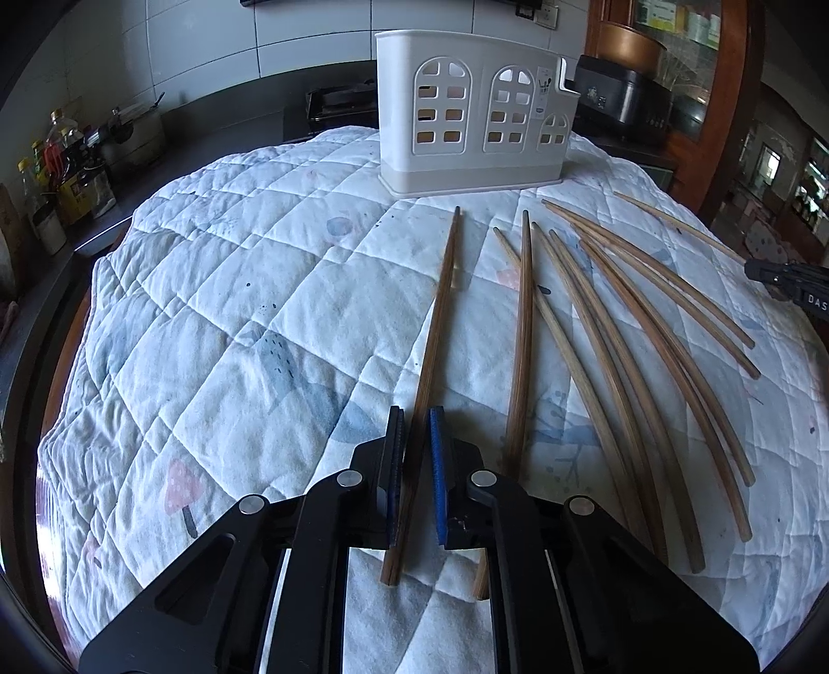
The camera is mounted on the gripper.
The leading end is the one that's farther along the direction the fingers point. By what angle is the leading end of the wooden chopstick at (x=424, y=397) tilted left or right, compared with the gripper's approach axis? right by 12 deg
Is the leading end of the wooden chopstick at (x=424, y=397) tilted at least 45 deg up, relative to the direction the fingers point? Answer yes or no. no
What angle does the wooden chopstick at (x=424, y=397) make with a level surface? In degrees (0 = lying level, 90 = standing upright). 0 deg
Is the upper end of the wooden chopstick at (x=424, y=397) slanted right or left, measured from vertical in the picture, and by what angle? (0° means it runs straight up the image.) right by 10 deg
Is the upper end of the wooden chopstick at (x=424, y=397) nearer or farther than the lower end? farther
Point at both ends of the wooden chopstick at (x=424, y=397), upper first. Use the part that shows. (x=455, y=206) and (x=389, y=585)
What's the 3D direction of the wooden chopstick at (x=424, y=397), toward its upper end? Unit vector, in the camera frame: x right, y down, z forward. (0.17, -0.78, 0.61)
